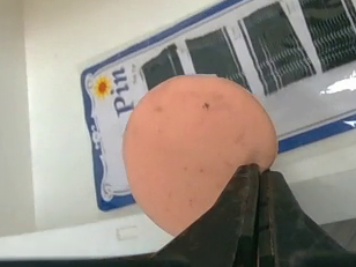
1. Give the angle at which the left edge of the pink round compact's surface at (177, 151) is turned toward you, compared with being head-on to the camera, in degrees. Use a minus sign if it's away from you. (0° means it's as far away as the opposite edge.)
-25
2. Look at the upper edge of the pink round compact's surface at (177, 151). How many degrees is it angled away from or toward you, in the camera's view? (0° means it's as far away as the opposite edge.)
1° away
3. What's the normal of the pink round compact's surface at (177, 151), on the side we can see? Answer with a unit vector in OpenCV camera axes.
x=-0.42, y=-0.04, z=-0.91
